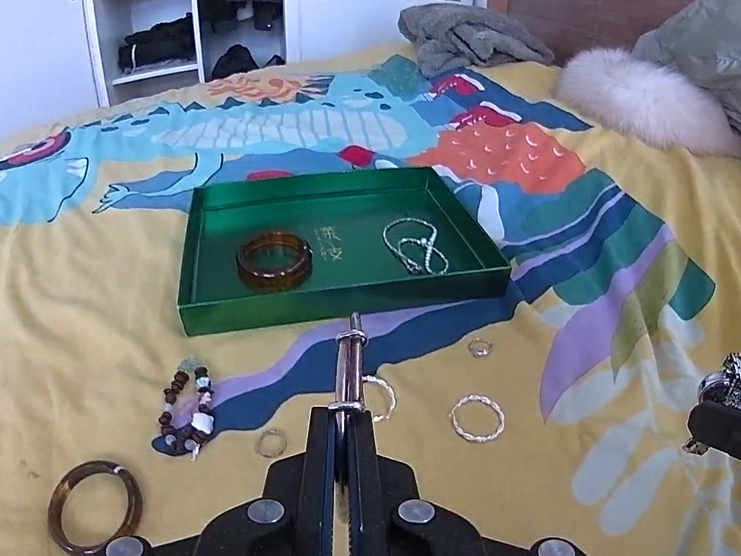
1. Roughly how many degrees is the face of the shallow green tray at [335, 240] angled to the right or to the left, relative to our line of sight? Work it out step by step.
Normal (right, down, forward): x=0.05, y=-0.78, z=-0.63
Result: 0 degrees.
